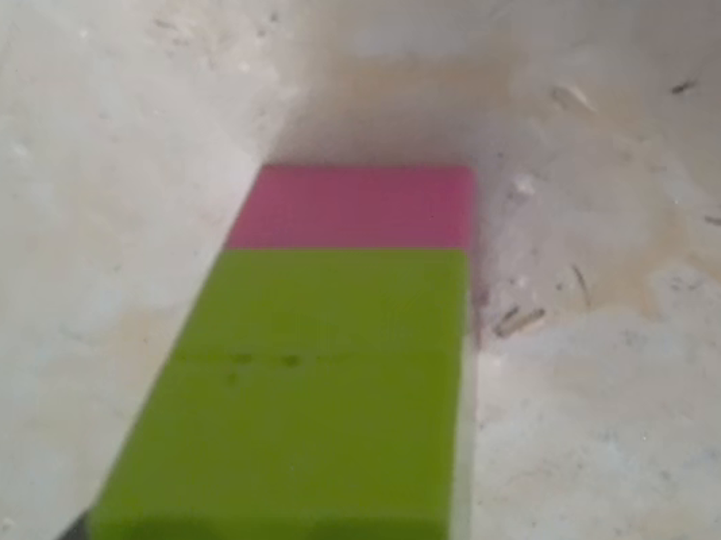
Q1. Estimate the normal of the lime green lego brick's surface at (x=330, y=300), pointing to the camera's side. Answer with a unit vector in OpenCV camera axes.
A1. x=-0.02, y=-0.84, z=-0.54

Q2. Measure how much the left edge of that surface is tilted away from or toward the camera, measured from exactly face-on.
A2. 4° away

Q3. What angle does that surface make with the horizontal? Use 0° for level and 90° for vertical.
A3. 87°

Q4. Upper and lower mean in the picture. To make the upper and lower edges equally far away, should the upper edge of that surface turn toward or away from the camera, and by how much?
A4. turn it 56° toward the camera

